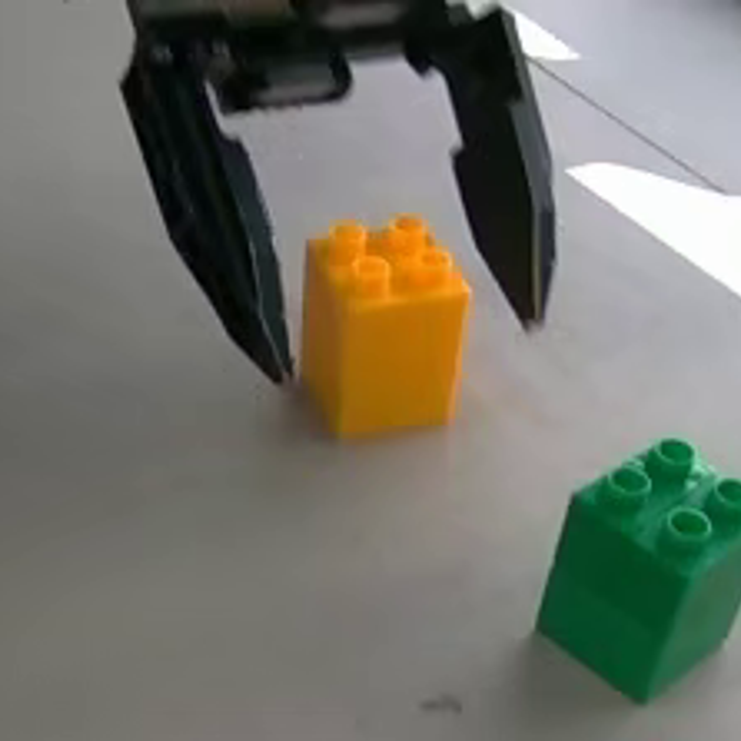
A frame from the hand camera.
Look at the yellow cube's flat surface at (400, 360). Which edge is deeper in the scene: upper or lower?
The lower edge
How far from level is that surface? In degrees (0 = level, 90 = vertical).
86°
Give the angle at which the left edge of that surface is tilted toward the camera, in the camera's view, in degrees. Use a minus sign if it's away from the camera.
22
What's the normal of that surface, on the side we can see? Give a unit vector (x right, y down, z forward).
[0.32, 0.48, -0.82]
